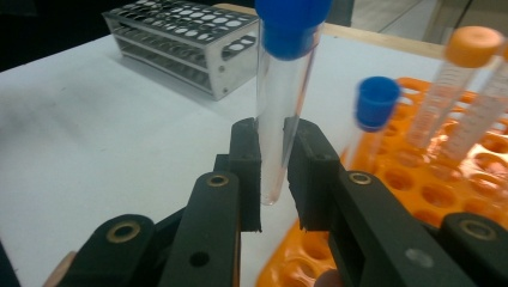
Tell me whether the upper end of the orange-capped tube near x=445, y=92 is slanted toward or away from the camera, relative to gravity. Toward.
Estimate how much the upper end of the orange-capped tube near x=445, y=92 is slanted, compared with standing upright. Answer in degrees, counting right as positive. 4
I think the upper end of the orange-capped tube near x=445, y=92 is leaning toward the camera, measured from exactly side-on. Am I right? Yes.
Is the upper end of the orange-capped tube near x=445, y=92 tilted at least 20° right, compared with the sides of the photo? Yes.
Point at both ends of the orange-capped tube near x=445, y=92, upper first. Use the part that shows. x=486, y=27 and x=412, y=144
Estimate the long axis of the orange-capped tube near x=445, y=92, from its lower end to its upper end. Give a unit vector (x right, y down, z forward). x=-0.15, y=-0.56, z=-0.82
